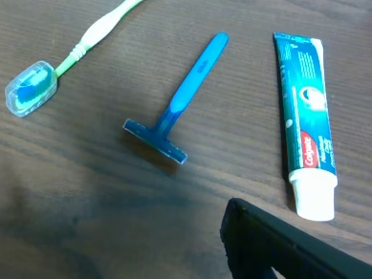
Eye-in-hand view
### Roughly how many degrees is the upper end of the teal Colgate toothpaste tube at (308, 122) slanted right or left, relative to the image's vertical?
5 deg left

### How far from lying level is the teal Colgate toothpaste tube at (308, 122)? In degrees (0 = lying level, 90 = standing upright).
3 deg

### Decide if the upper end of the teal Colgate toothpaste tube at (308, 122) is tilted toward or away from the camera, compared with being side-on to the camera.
away from the camera

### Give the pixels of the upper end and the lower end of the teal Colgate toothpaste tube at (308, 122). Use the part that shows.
(299, 28) and (316, 220)

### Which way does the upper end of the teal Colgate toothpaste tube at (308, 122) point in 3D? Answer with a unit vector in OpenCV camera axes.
x=0.14, y=-0.84, z=0.52

